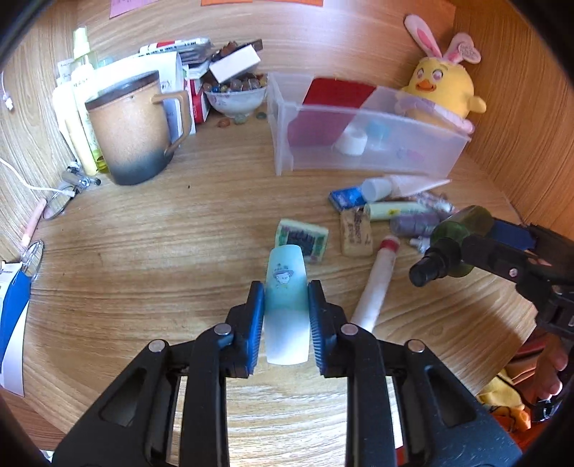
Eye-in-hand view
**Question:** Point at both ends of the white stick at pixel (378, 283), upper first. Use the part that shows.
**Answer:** (392, 235) and (361, 329)

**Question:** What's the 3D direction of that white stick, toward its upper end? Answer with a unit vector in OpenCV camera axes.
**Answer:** [0.48, -0.71, 0.52]

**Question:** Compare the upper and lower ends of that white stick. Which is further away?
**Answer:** upper

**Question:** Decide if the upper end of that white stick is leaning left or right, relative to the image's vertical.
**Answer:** right

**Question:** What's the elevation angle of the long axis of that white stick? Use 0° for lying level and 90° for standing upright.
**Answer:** 4 degrees

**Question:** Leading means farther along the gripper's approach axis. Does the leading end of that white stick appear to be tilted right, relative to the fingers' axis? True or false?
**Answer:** true

